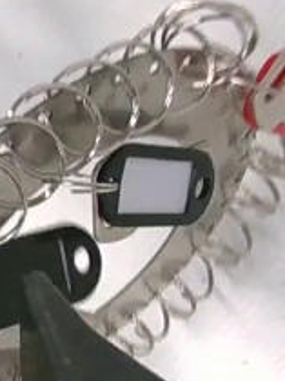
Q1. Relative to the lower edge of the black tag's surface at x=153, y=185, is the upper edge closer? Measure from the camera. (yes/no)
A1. yes

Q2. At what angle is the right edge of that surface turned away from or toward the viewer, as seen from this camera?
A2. 44 degrees away from the viewer

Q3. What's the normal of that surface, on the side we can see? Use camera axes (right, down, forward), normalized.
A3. x=0.65, y=0.31, z=-0.70

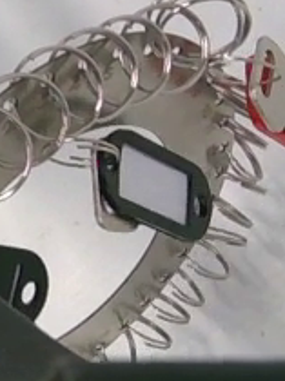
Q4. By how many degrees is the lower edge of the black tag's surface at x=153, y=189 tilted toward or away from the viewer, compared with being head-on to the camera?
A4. 4 degrees away from the viewer

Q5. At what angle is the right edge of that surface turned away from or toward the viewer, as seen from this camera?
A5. 45 degrees away from the viewer

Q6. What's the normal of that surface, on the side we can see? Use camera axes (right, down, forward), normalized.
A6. x=0.69, y=0.05, z=-0.72

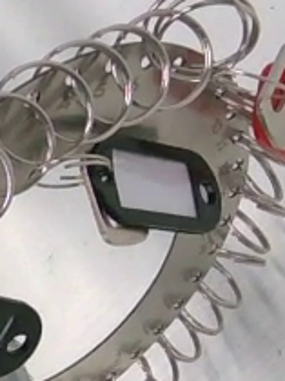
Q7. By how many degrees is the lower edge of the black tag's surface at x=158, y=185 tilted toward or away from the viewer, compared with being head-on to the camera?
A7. 8 degrees toward the viewer

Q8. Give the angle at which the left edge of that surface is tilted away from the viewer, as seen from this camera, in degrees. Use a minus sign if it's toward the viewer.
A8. -41

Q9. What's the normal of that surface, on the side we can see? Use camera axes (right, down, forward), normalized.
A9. x=0.63, y=-0.10, z=-0.77

